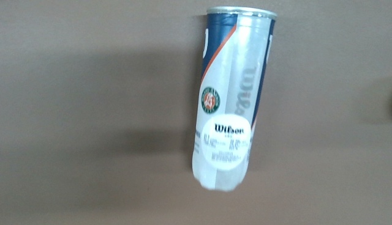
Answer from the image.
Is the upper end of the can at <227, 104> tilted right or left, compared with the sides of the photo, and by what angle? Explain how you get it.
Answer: Ends: upper <239, 7>; lower <217, 190>
Result: 7° right.
